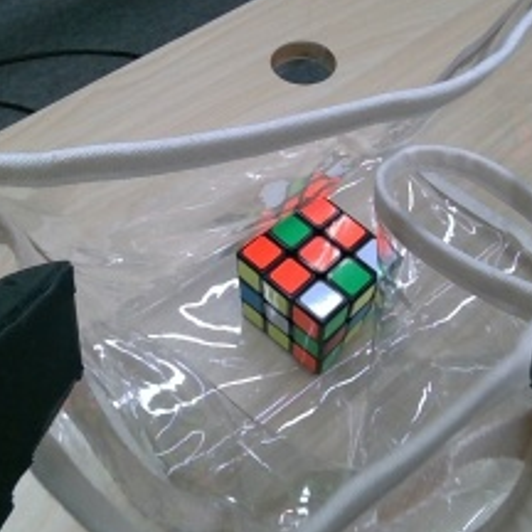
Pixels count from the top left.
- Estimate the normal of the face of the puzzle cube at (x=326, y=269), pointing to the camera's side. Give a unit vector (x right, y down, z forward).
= x=0.02, y=-0.45, z=-0.90
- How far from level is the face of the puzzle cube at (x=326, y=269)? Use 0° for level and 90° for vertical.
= 4°
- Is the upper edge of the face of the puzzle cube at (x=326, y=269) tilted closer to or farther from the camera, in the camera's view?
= farther from the camera
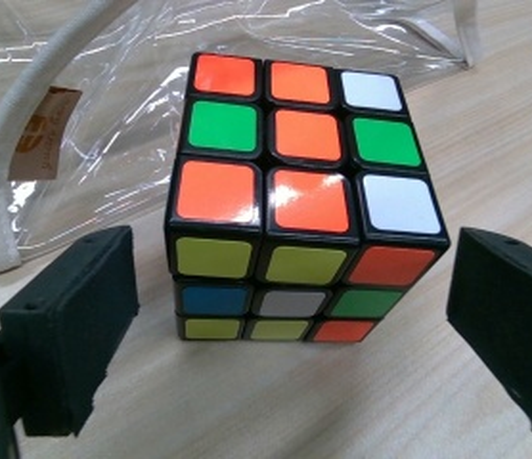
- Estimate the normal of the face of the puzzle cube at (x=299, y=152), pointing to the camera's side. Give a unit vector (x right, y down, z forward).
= x=0.13, y=-0.54, z=-0.83
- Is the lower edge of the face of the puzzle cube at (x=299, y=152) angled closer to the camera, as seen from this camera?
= yes
